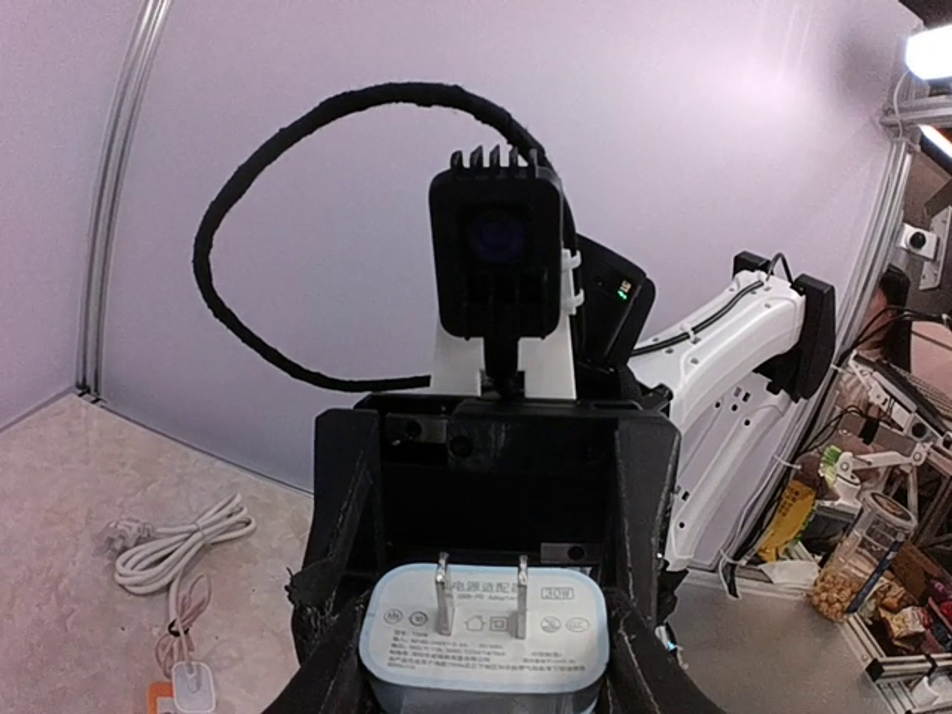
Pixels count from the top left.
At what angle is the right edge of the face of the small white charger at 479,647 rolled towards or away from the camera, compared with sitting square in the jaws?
1° away from the camera
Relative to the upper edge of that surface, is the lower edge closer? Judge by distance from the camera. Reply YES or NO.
YES
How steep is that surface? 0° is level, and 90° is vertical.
22°
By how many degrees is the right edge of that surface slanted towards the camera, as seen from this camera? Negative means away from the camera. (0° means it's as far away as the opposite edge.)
0
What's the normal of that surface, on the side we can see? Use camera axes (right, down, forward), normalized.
(-0.01, -0.86, -0.52)
